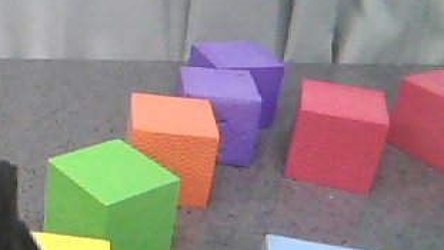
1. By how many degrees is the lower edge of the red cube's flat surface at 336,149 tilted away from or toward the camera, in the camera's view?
27° away
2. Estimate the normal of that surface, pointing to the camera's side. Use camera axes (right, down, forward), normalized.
x=-0.11, y=0.43, z=-0.90
